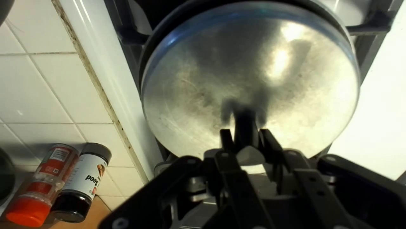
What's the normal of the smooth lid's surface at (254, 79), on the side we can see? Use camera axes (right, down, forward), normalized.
[-0.10, 0.68, -0.73]

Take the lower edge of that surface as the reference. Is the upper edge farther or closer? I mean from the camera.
Closer.

